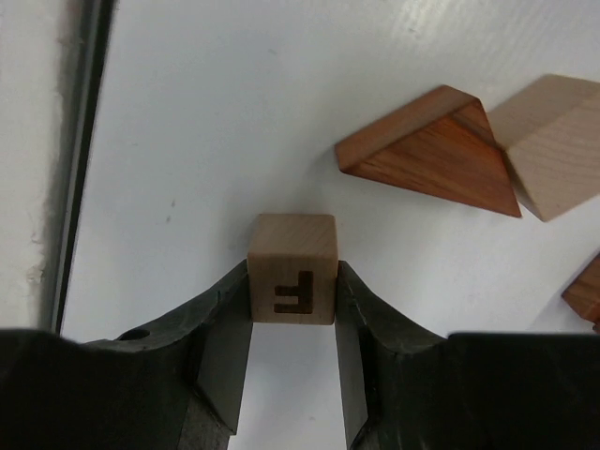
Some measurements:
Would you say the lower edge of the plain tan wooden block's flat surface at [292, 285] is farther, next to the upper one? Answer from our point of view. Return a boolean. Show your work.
Normal (right, down, forward): (-0.04, 0.45, -0.89)
Result: true
